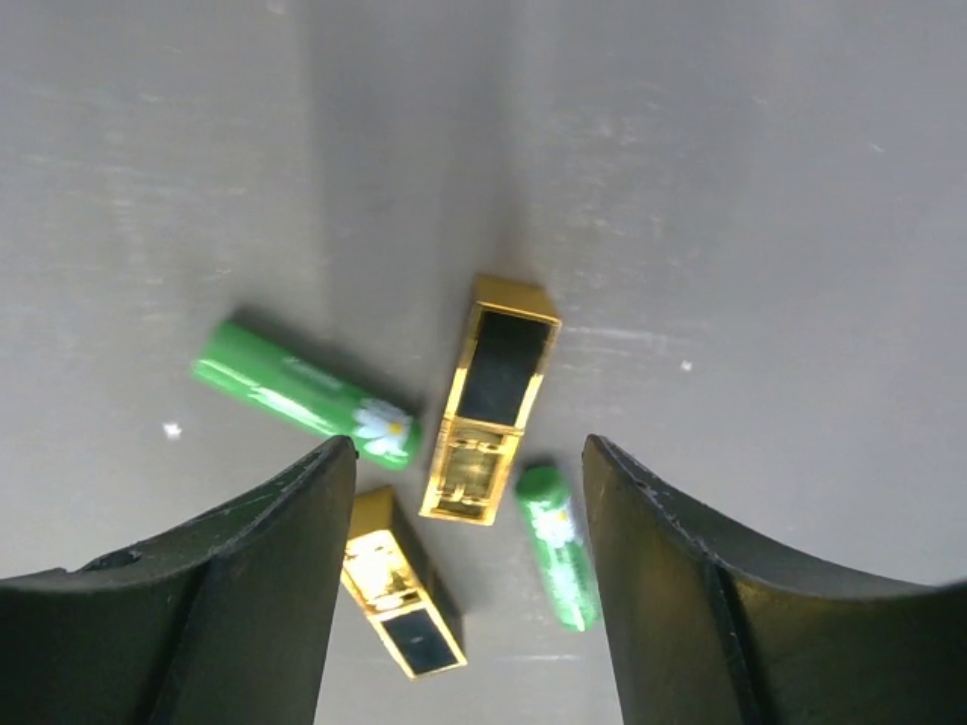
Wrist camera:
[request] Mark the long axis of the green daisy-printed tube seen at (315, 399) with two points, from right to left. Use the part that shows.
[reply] (419, 447) and (203, 347)
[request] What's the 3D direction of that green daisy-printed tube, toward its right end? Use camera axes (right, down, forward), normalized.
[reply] (0.86, 0.45, 0.23)
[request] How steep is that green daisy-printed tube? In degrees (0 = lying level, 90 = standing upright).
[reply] 3°.
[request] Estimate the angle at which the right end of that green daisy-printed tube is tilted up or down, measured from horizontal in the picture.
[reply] Down by 25°.
